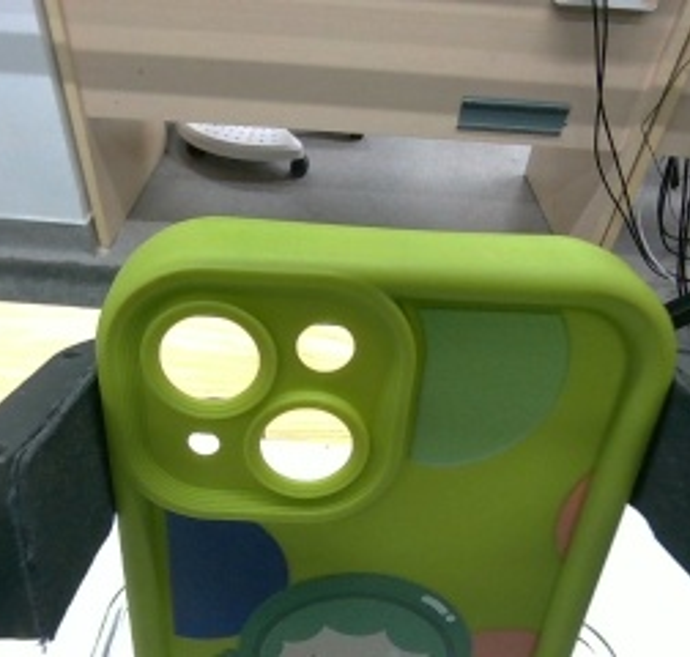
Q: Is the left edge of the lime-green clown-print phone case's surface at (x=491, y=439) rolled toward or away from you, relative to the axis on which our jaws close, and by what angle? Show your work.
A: Normal (right, down, forward): [0.07, 0.38, -0.92]
Line between the fingertips: [1.00, 0.01, 0.06]
Result: Toward me by 1 degree.
